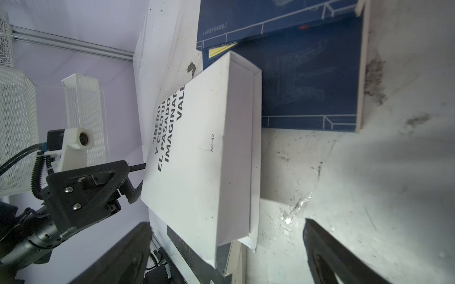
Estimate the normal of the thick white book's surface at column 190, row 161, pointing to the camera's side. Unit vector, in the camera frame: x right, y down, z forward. [-0.76, -0.14, -0.64]
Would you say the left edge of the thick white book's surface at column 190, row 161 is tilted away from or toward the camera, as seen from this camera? away from the camera
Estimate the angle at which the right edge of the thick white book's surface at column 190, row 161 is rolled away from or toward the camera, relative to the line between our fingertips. toward the camera by 51°
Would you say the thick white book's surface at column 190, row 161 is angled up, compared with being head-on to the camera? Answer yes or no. yes
